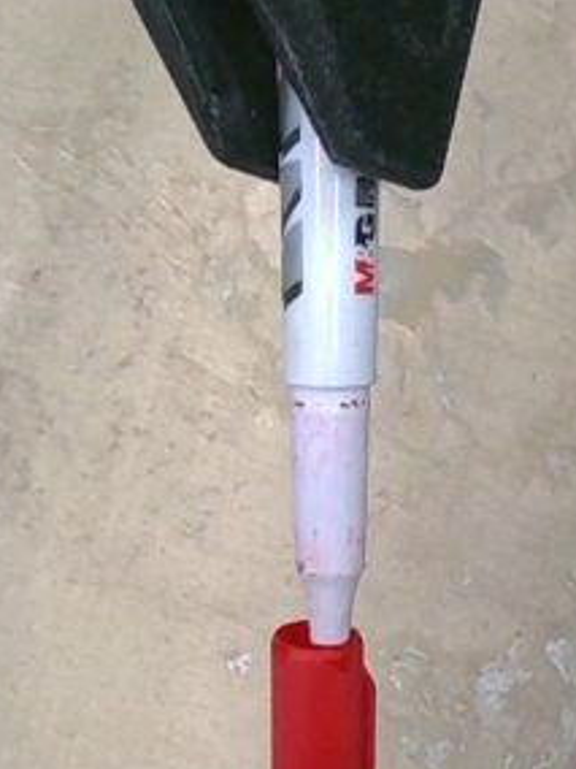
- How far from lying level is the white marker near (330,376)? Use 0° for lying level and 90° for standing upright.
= 35 degrees
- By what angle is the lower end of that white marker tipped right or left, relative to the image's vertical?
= Right by 1 degree
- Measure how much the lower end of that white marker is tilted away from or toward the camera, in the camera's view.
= Away by 10 degrees
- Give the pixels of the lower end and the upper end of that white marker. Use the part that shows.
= (334,643) and (325,85)
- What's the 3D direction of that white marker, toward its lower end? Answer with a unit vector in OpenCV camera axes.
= [0.02, 0.99, 0.17]
